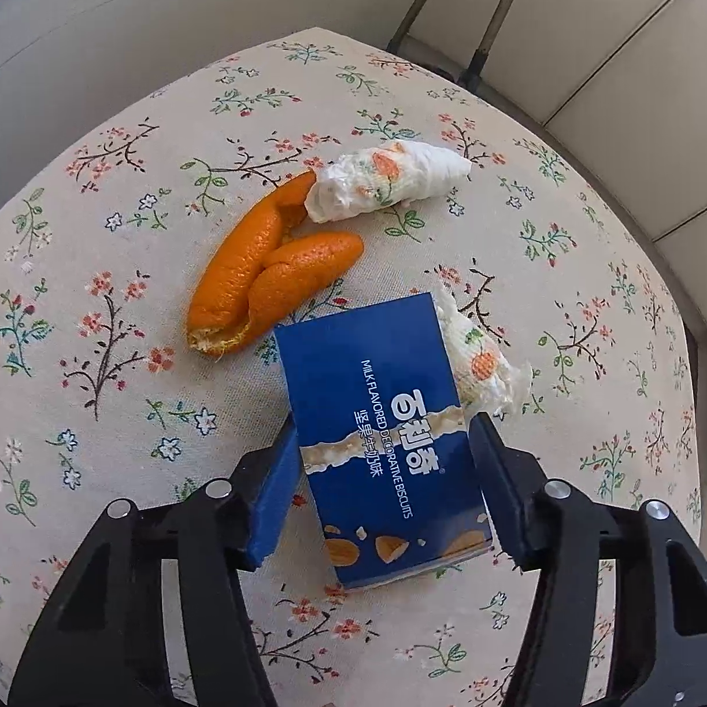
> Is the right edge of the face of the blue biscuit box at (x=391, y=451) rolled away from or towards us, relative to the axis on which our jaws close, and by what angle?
away from us by 5 degrees
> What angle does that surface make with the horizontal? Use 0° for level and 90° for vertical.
17 degrees
